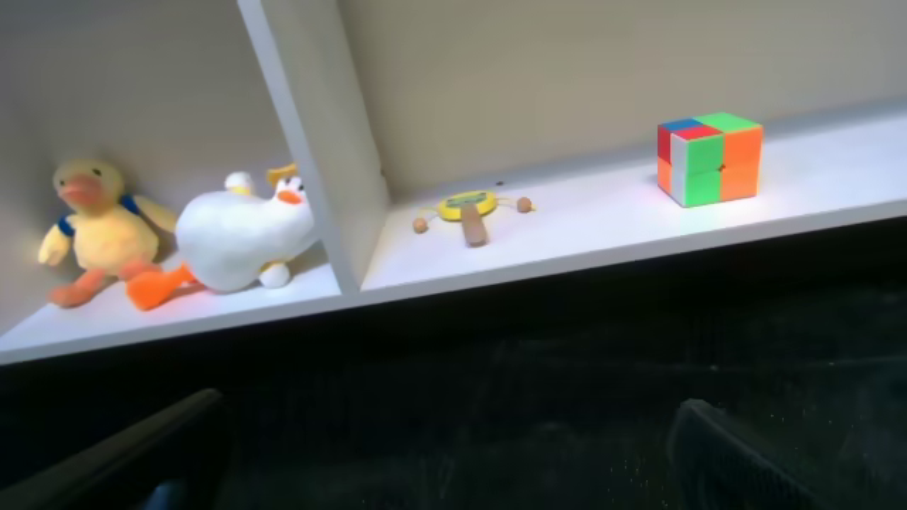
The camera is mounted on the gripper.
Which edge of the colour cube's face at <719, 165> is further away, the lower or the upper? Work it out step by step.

Normal (right, down, forward): [-0.07, 0.49, -0.87]
Result: the lower edge

